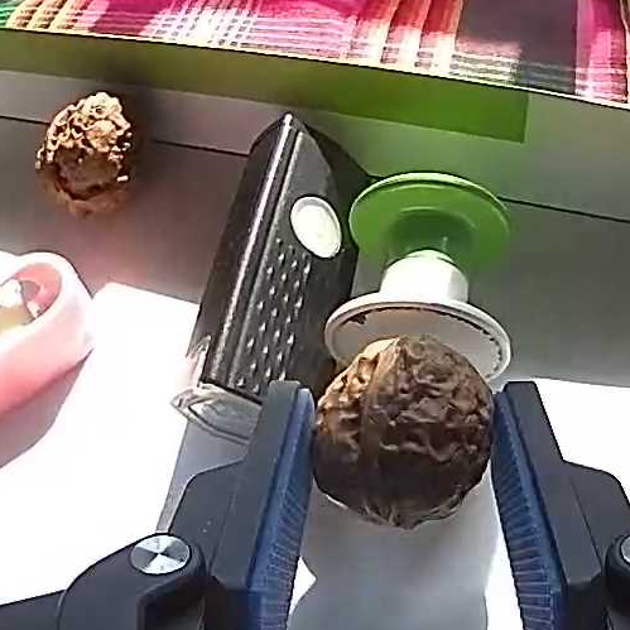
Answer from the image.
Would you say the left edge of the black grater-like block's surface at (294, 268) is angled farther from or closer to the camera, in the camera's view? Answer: closer
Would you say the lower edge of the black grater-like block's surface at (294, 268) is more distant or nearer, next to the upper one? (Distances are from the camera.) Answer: nearer
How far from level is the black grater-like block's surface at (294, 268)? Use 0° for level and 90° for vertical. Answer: 44 deg
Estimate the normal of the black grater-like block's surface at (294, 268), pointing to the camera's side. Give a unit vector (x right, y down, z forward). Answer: (0.59, -0.30, -0.75)
